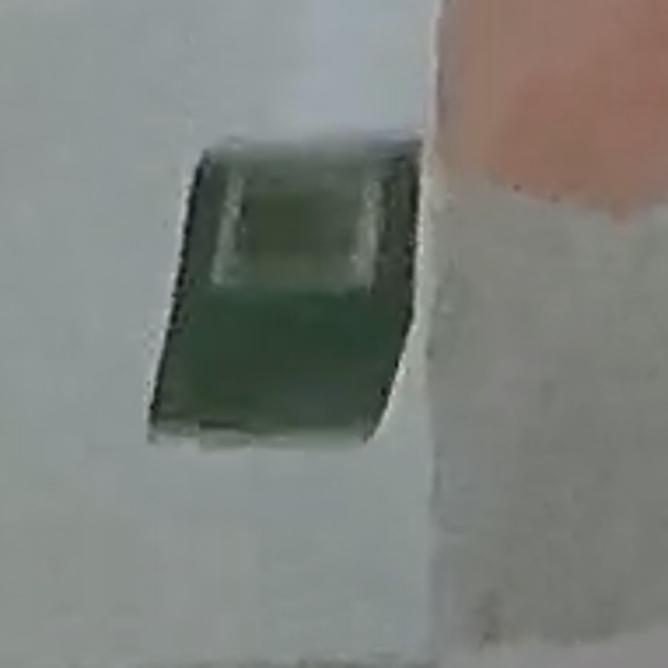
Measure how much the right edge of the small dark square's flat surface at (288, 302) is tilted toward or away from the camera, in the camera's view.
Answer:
toward by 18 degrees
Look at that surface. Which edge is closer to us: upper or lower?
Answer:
lower
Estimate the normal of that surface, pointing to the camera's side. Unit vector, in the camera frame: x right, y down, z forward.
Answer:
[-0.27, -0.38, -0.88]
